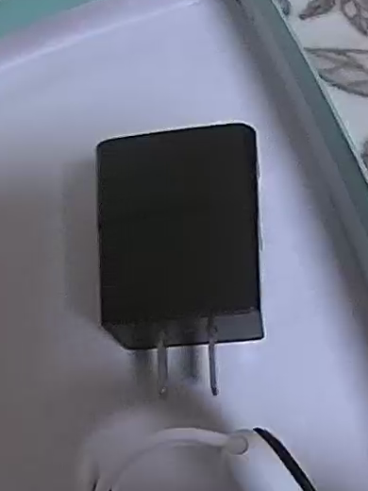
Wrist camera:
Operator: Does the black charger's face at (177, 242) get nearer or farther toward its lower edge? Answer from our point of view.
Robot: nearer
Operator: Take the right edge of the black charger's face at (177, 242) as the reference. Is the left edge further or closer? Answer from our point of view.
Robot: further
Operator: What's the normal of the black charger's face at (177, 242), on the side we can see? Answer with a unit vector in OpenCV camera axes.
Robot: [-0.17, -0.36, -0.92]
